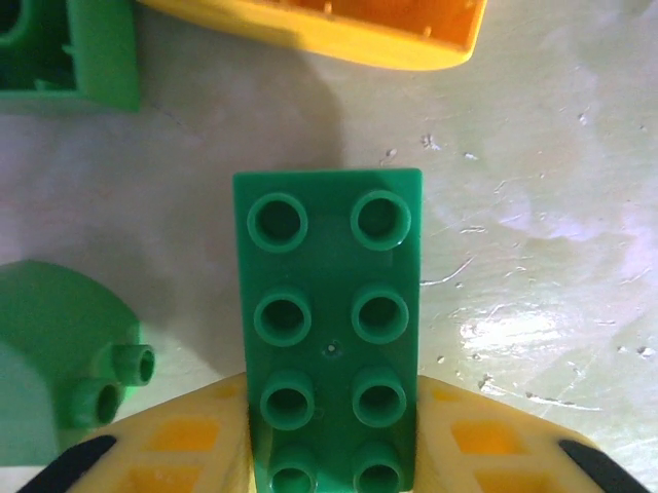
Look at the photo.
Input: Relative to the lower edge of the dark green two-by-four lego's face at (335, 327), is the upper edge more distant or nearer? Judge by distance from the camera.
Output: nearer
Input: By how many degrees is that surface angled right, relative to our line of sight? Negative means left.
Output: 1
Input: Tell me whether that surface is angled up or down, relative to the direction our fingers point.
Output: up
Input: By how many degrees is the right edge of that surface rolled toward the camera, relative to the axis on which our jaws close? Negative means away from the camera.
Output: -1
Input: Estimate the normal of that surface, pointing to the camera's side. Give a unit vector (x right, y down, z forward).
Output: [0.00, 0.21, -0.98]
